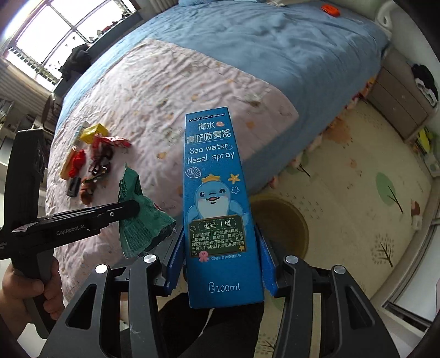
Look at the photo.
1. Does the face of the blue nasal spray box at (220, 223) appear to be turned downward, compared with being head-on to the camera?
nope
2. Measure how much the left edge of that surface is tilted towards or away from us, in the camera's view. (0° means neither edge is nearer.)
7° away from us
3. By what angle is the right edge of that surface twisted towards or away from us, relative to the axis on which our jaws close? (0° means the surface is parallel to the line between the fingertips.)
8° towards us
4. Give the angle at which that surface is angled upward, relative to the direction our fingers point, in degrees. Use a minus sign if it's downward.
44
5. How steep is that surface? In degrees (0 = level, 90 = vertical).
17°
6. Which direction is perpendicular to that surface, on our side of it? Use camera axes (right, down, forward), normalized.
x=-0.13, y=-0.51, z=-0.85
